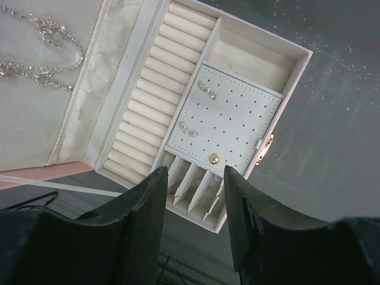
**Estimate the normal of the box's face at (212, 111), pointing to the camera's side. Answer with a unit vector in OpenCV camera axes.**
[-0.22, 0.07, -0.97]

